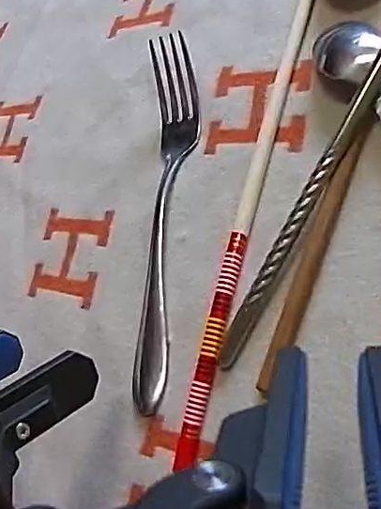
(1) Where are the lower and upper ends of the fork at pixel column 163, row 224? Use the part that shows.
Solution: column 148, row 416 and column 190, row 32
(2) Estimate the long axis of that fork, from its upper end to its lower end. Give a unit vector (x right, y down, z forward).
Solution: x=-0.08, y=0.95, z=-0.32
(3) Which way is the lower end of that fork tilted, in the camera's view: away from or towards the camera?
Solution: towards
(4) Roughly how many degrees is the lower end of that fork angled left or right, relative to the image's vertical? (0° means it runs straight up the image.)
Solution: 6 deg left
